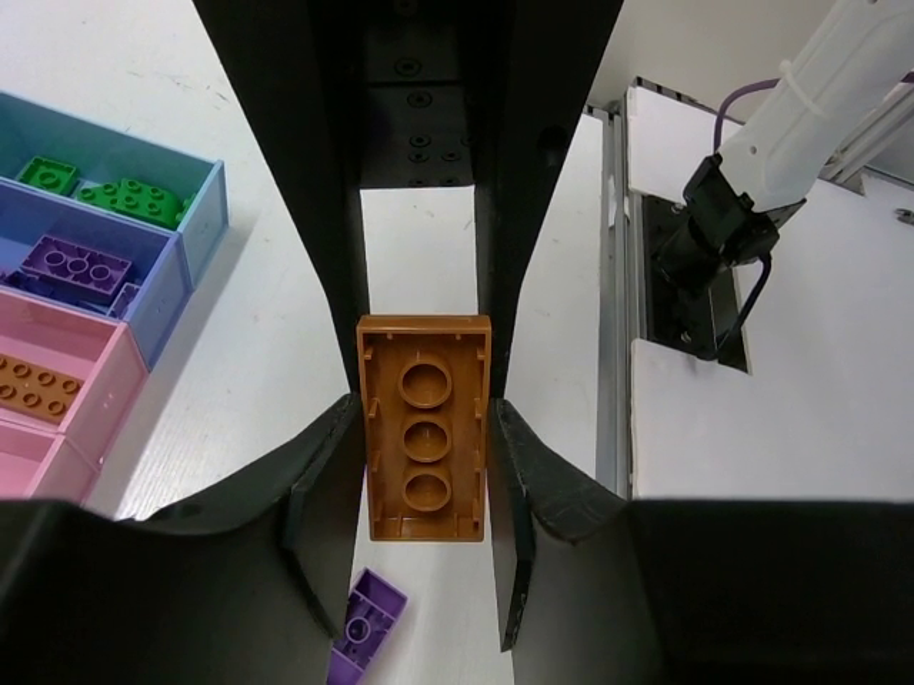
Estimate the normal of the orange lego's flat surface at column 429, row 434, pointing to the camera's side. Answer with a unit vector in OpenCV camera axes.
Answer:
(0.00, 0.34, -0.94)
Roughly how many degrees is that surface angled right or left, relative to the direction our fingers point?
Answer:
0°
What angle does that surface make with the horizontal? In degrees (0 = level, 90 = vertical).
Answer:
51°
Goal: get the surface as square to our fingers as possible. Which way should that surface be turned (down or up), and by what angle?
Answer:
turn it 30° down
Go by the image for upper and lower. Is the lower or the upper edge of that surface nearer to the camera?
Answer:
the upper edge
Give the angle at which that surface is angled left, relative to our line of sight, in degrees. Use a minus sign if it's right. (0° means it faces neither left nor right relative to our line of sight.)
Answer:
3
